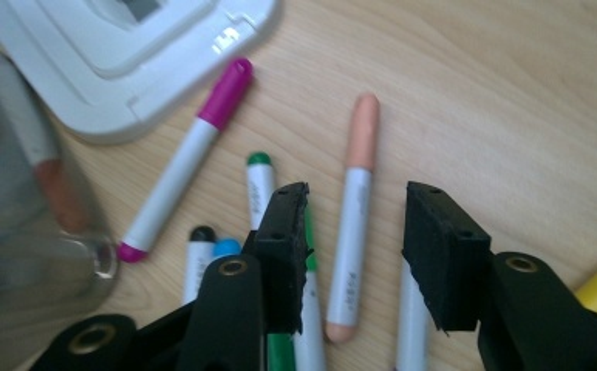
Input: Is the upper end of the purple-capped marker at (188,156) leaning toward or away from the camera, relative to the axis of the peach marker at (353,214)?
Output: toward
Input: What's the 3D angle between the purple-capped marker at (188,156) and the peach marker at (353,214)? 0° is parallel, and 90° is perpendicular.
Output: 20°
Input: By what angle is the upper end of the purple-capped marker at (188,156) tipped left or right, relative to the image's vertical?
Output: right by 32°
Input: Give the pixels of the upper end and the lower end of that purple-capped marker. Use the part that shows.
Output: (248,60) and (124,261)
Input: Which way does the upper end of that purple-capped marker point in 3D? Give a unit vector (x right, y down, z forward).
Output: [0.47, -0.87, 0.13]
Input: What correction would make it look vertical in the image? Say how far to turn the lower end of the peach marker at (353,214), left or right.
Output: turn it right by 6°
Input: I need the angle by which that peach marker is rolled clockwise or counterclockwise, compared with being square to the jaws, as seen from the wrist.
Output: clockwise by 8°
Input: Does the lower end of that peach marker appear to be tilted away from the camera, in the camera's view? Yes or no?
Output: no
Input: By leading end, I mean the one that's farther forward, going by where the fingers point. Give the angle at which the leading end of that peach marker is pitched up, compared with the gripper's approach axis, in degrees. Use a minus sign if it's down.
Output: 59
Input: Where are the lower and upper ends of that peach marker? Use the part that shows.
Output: (339,343) and (367,93)
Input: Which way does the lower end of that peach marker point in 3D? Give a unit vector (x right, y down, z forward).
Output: [-0.15, 0.97, -0.21]
